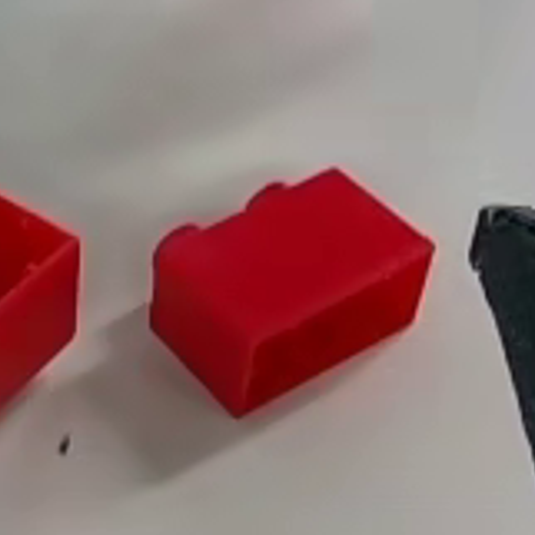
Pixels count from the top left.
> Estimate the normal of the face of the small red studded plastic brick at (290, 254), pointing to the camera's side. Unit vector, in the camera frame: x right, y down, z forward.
(0.11, -0.67, -0.73)
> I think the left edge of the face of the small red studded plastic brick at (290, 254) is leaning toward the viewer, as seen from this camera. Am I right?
Yep.
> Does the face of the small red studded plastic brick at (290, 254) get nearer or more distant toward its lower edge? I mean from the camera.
Nearer.
